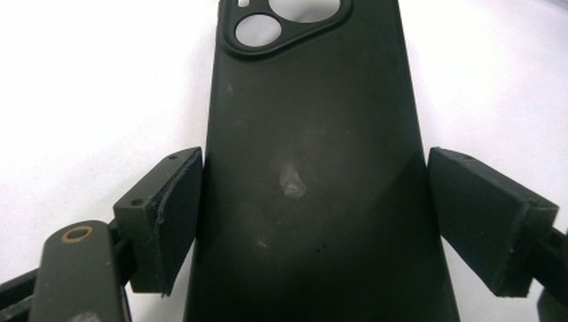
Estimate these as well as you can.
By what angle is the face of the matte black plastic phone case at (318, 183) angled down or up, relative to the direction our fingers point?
Up by 37 degrees.
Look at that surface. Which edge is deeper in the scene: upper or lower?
The upper edge.
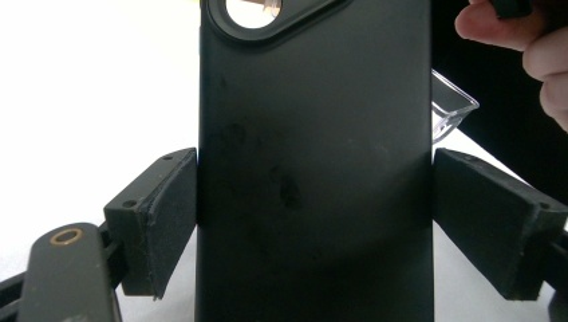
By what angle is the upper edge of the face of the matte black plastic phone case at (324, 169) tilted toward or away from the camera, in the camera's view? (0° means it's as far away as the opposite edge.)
Away from the camera by 4 degrees.
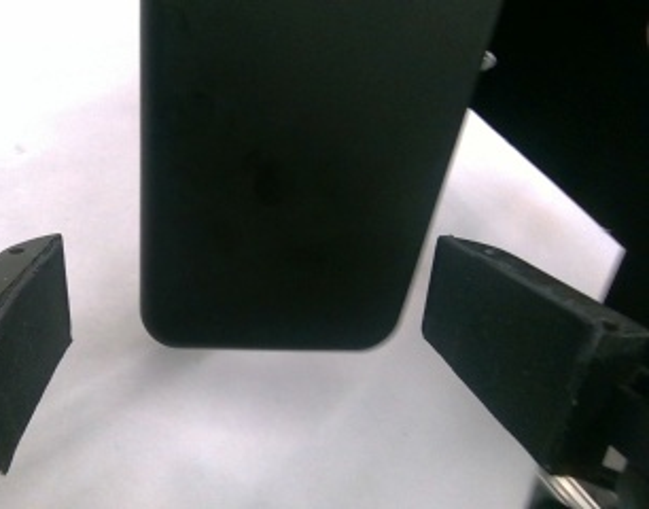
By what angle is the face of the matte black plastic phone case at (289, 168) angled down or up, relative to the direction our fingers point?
Down by 7 degrees.
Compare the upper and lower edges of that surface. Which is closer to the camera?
The upper edge.
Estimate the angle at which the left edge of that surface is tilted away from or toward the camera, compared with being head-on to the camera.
Toward the camera by 14 degrees.
